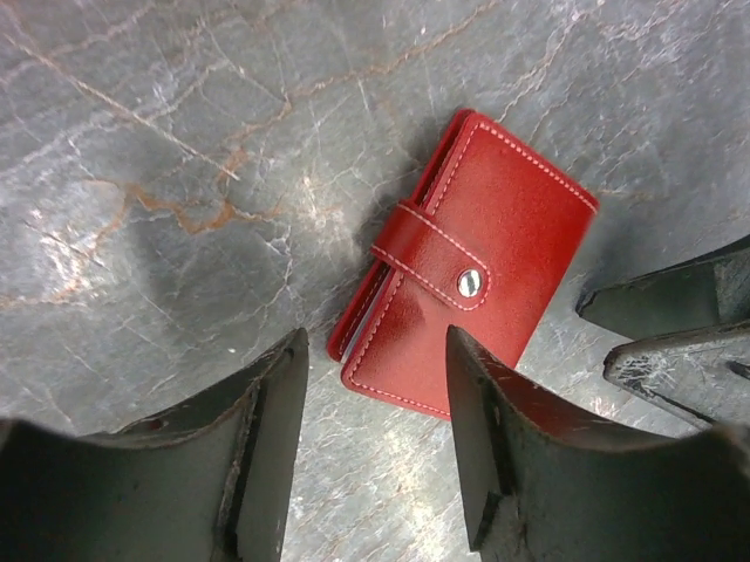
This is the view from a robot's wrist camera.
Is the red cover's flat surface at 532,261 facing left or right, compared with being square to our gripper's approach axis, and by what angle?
25° right.

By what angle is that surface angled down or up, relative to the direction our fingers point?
35° up.

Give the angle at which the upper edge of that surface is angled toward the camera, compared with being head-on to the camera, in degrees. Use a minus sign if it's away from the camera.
15

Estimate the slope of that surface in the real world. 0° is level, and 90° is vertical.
3°.

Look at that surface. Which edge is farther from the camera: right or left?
Right.

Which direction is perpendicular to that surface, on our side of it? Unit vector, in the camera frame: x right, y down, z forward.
[0.34, 0.24, -0.91]

